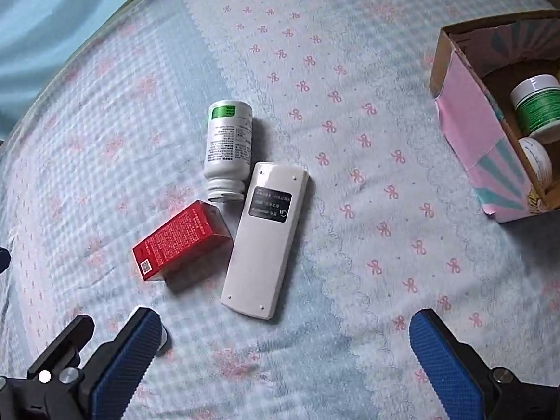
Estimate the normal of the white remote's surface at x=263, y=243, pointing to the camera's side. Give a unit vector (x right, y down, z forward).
x=-0.22, y=-0.17, z=-0.96

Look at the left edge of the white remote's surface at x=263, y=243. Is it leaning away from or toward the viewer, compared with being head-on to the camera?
away

